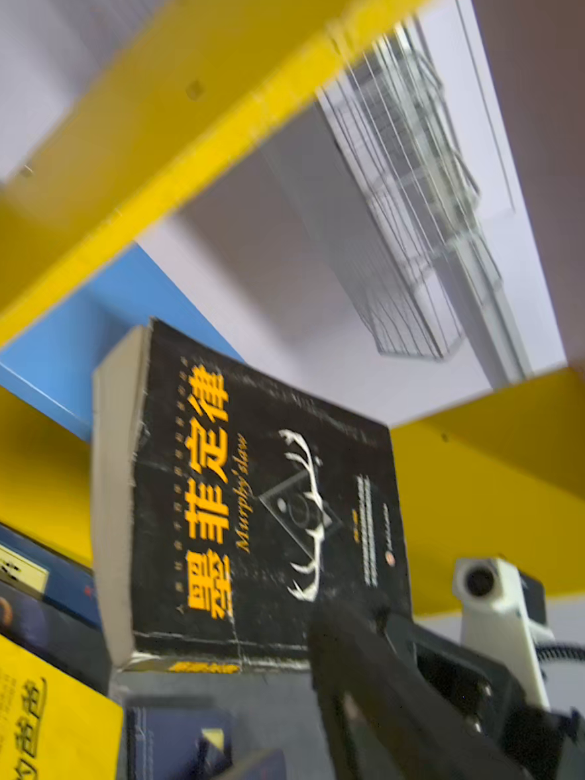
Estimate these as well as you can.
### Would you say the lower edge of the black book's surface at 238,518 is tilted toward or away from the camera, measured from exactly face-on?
Toward

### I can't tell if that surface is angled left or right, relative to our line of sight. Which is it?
Right

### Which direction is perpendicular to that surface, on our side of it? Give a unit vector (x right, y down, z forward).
[0.77, -0.33, -0.54]

